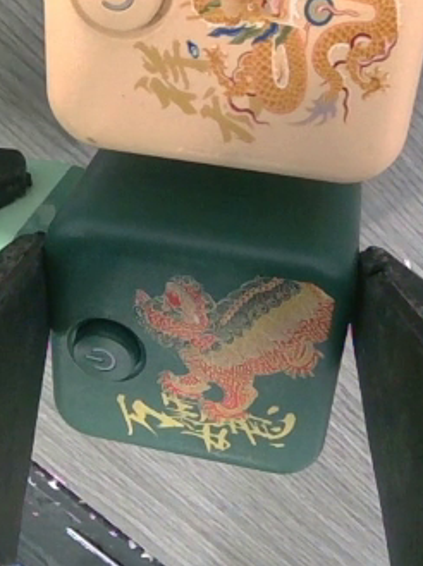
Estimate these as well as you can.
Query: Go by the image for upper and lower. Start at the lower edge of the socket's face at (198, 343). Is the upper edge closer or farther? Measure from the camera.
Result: Closer
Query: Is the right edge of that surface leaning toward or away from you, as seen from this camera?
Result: Toward
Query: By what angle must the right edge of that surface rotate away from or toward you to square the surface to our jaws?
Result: Turn it away from me by 10 degrees
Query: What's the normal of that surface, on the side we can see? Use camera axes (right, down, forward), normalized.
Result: (-0.18, 0.59, -0.79)
